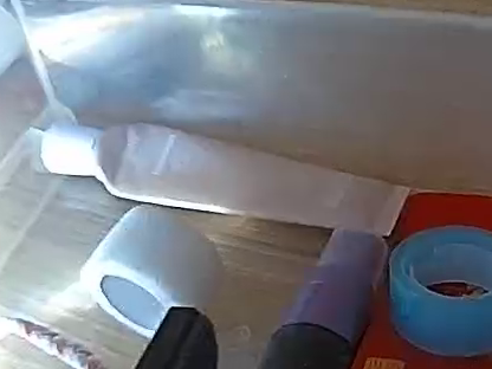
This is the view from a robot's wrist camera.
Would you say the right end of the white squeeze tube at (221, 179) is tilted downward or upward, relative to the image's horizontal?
Down
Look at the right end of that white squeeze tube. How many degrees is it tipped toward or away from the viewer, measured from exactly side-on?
Toward by 24°
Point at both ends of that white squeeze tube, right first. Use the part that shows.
(404, 215) and (41, 141)
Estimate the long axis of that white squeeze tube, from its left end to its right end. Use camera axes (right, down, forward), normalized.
x=0.92, y=0.18, z=-0.36
